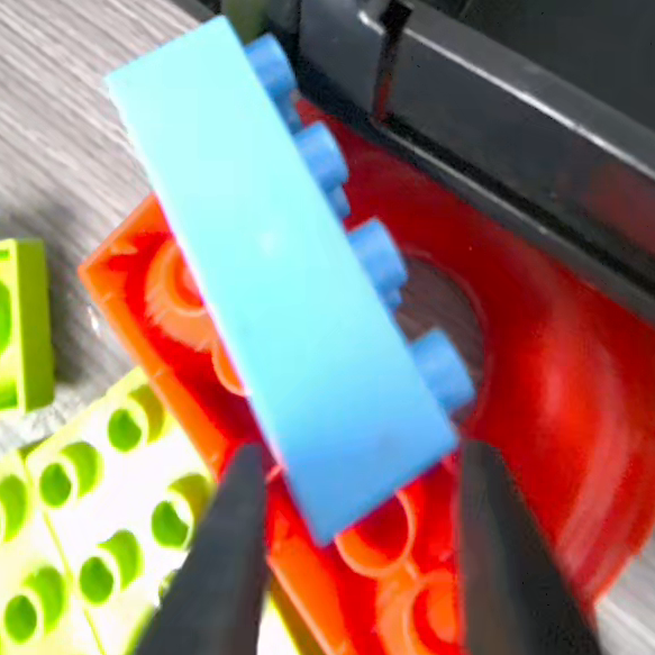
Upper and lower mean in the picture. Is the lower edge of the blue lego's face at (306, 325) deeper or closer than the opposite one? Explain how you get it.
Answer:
Normal (right, down, forward): x=-0.03, y=-0.14, z=-0.99
Result: Closer
